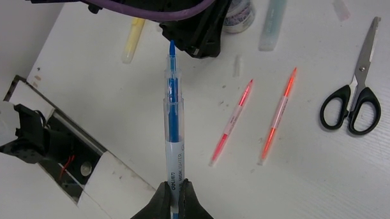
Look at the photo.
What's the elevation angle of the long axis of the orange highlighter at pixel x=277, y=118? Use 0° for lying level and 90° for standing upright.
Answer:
0°
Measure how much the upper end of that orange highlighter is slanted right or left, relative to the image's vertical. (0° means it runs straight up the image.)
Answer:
20° right
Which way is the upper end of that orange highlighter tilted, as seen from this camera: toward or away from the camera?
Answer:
away from the camera
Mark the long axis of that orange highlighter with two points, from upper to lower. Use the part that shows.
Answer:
x=296, y=67 and x=260, y=164
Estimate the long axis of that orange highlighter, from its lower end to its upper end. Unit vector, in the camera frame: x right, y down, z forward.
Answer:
(0.34, -0.93, 0.15)
